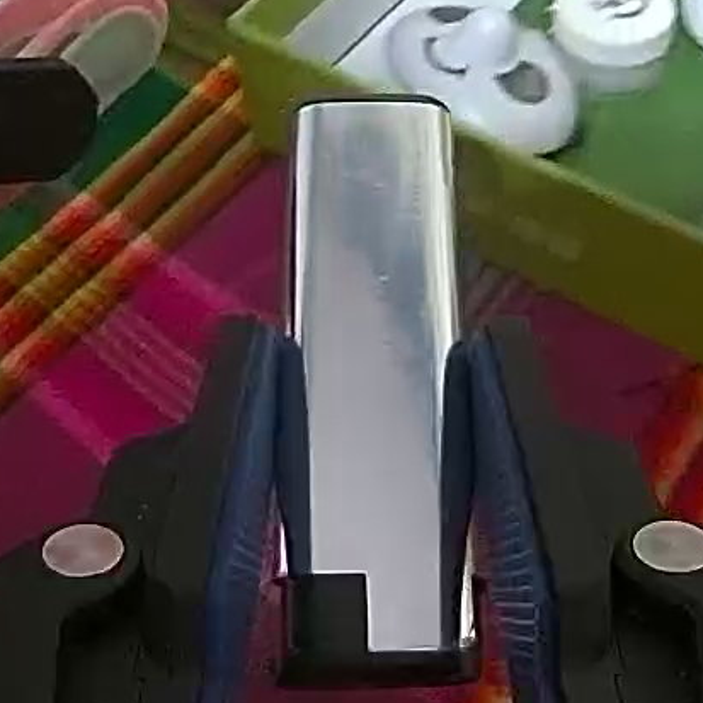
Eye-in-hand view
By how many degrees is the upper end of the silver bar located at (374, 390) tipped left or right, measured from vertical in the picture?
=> left by 2°
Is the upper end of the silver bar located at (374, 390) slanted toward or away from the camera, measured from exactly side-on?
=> away
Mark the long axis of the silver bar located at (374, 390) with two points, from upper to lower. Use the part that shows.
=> (364, 100) and (385, 678)
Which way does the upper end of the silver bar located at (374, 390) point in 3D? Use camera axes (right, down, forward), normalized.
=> x=-0.02, y=-0.92, z=0.40
